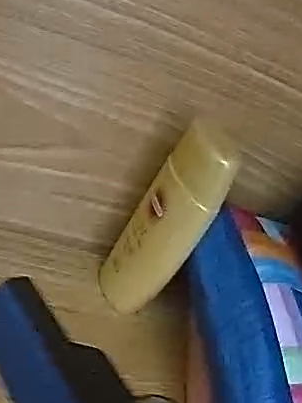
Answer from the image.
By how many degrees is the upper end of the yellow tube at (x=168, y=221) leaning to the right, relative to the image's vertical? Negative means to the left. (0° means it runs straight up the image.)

32

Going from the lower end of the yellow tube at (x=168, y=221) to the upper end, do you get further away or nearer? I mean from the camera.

nearer

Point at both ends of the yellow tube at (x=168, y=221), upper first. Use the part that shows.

(x=221, y=132) and (x=110, y=307)

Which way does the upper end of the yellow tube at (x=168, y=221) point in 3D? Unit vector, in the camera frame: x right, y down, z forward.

(0.47, -0.76, -0.45)

